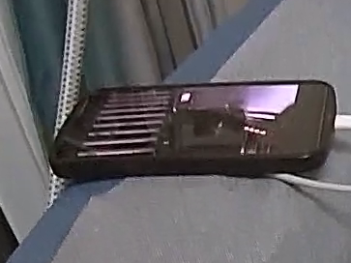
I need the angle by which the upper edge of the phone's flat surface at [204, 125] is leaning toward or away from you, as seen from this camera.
Away from me by 56 deg.
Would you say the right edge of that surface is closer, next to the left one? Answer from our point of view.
Yes.
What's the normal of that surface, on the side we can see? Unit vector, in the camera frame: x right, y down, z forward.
(-0.18, -0.81, -0.55)
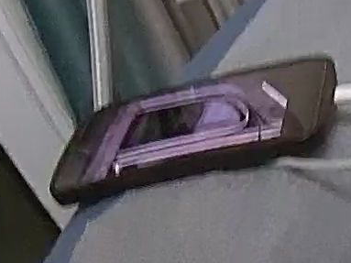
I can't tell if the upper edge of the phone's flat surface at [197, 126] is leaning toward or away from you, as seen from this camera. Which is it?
Away from me.
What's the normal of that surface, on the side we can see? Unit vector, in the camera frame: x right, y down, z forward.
(-0.37, -0.78, -0.50)
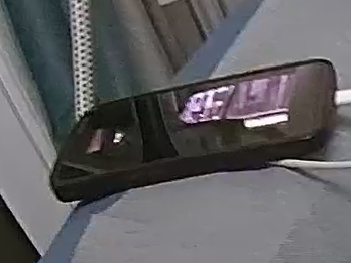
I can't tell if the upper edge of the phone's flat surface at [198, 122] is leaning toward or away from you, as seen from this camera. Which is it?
Away from me.
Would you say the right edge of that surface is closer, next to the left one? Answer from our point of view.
Yes.
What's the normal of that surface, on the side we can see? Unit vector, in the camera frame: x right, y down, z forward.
(-0.33, -0.80, -0.50)
